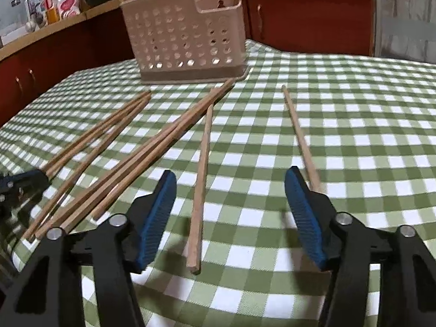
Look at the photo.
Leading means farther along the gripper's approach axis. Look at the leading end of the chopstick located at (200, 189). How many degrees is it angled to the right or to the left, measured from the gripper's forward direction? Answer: 1° to the left.
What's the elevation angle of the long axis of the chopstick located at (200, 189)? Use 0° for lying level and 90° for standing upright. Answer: 1°.
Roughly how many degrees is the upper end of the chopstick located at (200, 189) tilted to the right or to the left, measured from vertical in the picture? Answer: 6° to the right.
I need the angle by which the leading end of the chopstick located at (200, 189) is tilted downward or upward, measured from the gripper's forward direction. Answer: 16° upward.
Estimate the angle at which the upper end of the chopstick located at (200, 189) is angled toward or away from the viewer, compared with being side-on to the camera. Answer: 49° away from the viewer.
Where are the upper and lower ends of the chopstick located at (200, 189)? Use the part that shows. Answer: (210, 104) and (192, 274)
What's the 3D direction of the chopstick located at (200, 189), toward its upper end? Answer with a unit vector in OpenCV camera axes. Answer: [0.03, -0.67, 0.74]
